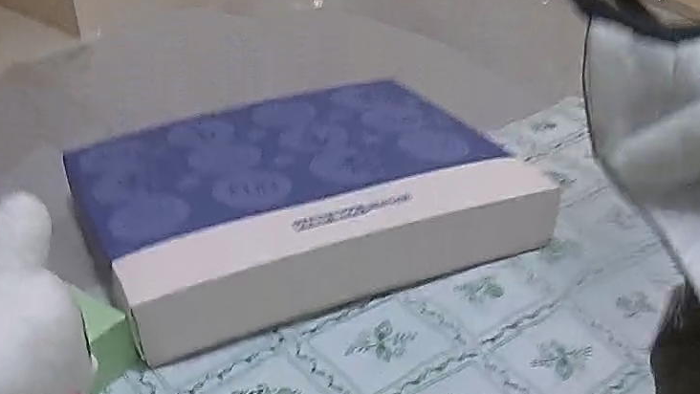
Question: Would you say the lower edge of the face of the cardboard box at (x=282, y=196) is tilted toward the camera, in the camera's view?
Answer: yes

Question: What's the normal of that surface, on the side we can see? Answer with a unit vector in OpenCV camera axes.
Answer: [0.01, -0.86, -0.51]

